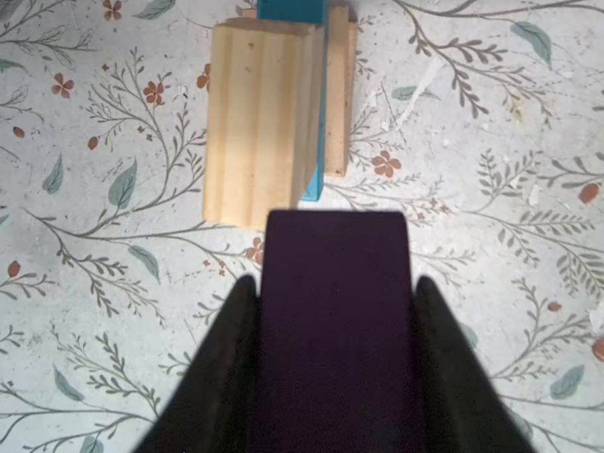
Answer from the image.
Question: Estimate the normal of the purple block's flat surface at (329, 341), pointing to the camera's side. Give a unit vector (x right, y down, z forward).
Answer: (-0.07, -0.27, -0.96)

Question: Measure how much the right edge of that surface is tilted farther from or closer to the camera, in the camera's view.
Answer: 1° closer

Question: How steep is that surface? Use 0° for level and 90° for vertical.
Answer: 43°

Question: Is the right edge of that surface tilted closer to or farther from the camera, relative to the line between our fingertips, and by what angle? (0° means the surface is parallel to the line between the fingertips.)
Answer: 0°

